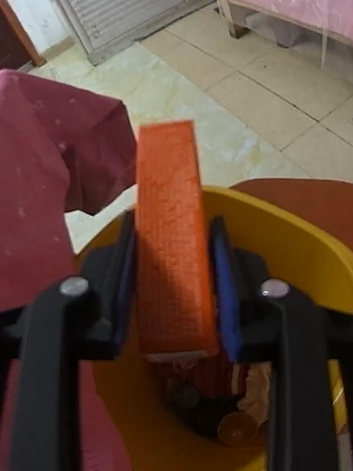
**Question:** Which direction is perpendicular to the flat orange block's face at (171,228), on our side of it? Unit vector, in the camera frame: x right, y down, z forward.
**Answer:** x=-0.10, y=-0.37, z=-0.92

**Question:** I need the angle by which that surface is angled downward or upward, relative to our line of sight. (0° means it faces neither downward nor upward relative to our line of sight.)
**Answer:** Upward by 23°.

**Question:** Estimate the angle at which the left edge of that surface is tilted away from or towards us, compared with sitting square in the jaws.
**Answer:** Away from us by 6°.

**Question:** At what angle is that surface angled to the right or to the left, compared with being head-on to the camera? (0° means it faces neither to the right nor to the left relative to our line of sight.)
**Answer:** To the left by 7°.

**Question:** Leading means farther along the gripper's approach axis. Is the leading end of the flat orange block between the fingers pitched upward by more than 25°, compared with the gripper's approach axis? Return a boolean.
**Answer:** True

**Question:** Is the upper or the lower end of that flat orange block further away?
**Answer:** The upper end.

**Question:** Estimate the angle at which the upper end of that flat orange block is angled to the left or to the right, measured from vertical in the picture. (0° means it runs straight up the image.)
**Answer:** To the left by 3°.

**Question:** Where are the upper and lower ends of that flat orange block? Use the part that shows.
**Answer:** (165,121) and (178,363)

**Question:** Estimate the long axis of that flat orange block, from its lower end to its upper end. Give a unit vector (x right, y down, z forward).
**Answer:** x=-0.05, y=-0.93, z=0.37

